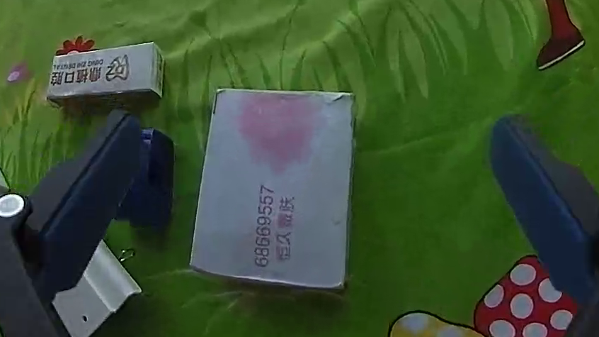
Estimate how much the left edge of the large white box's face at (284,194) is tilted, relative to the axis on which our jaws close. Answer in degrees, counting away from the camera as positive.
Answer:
8
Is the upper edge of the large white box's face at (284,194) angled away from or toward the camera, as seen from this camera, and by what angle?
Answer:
7° away from the camera
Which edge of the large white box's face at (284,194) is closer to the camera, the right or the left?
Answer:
The right edge
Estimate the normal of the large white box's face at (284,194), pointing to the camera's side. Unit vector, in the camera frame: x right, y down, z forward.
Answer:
(-0.17, -0.18, -0.97)
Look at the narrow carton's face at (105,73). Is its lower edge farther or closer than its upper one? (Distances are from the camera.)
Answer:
Closer
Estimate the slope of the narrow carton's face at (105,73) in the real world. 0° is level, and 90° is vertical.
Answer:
1°
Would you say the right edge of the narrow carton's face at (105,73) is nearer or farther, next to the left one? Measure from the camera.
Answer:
Nearer
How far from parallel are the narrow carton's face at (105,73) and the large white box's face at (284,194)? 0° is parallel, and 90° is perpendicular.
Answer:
0°
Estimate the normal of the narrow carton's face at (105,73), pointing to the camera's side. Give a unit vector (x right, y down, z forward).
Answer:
(-0.17, -0.18, -0.97)
